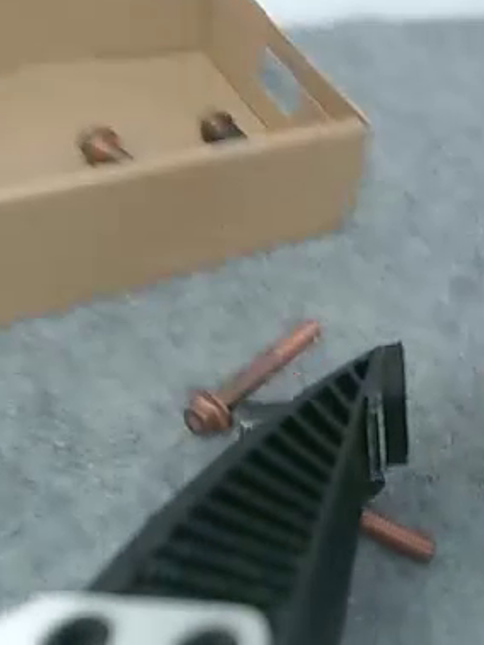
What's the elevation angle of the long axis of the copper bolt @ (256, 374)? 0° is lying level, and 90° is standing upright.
7°
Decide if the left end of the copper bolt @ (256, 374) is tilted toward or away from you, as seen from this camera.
toward me
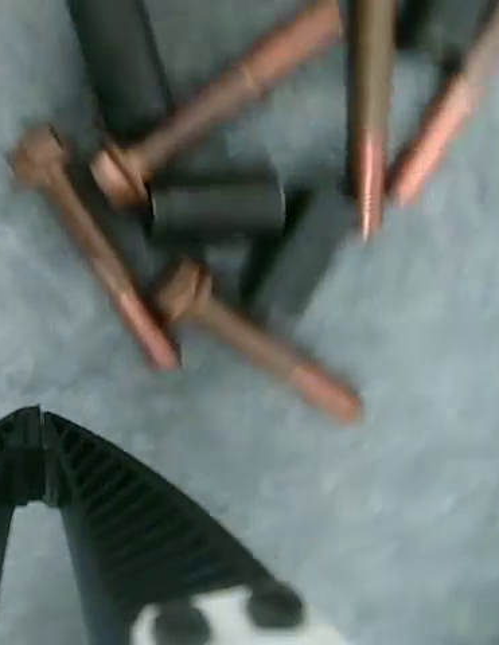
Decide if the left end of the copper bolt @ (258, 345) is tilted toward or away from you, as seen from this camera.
toward me
